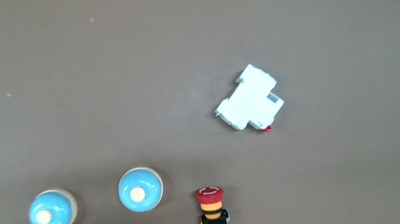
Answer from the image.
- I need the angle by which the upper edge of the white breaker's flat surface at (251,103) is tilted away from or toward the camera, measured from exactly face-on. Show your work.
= Normal (right, down, forward): x=0.03, y=-0.04, z=-1.00
Result: Away from the camera by 4 degrees.
